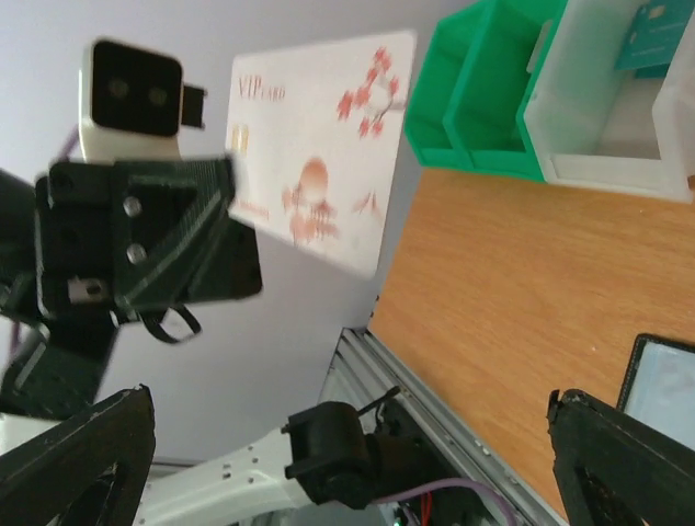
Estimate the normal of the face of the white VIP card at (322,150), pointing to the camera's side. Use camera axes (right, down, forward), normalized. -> [-0.76, 0.06, -0.65]
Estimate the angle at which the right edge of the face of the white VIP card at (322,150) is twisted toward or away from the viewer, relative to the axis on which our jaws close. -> Toward the viewer by 49°
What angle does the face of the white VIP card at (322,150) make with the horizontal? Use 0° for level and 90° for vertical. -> 25°
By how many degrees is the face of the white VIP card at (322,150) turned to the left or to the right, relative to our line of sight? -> To the left by 53°
